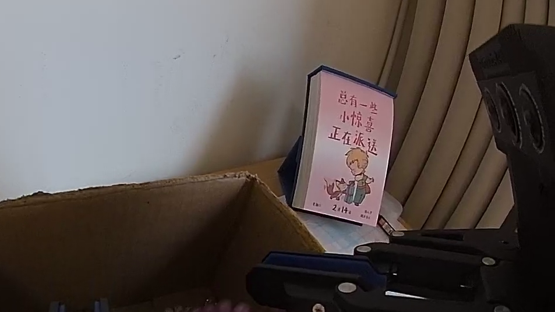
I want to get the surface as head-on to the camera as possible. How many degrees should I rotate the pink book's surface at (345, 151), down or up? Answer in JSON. {"turn": "up", "degrees": 1}
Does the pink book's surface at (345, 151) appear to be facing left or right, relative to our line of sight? right
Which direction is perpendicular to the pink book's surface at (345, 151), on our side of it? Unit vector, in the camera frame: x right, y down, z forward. x=0.30, y=0.03, z=-0.95
